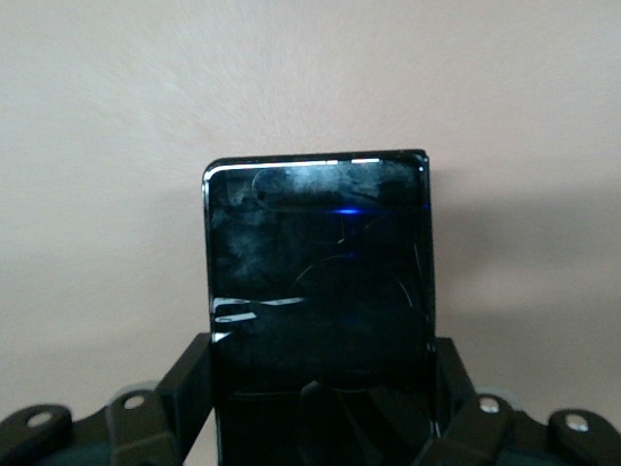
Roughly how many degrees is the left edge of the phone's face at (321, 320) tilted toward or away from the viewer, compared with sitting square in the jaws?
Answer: Away by 1°
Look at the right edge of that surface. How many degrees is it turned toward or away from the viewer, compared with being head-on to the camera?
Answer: Toward by 6°
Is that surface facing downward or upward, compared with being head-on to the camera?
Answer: Down
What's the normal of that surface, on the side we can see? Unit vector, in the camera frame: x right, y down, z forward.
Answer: [-0.12, 0.12, -0.99]
